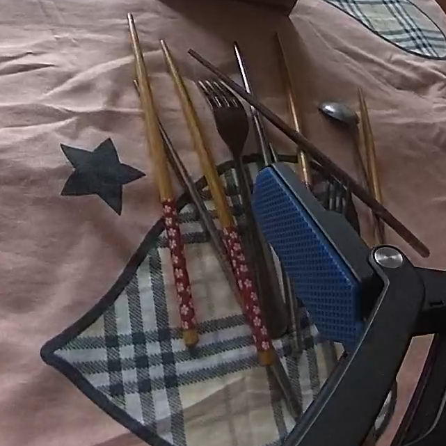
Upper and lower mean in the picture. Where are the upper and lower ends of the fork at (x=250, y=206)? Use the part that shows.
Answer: (x=215, y=75) and (x=274, y=338)
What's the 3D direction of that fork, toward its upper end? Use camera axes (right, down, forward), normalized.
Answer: (-0.20, -0.93, 0.32)
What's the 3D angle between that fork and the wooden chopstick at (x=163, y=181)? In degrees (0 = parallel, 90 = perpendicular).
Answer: 3 deg
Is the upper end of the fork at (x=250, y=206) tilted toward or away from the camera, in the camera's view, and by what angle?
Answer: 22 deg away
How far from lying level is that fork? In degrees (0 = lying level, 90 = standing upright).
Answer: 1 deg
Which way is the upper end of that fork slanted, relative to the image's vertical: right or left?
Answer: Left
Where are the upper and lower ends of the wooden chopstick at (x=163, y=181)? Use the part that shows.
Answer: (x=127, y=14) and (x=192, y=347)
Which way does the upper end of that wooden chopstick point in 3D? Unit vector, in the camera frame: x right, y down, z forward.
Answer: (-0.24, -0.92, 0.31)
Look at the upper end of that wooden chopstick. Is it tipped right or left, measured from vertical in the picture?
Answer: Left
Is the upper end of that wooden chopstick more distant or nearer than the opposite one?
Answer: More distant
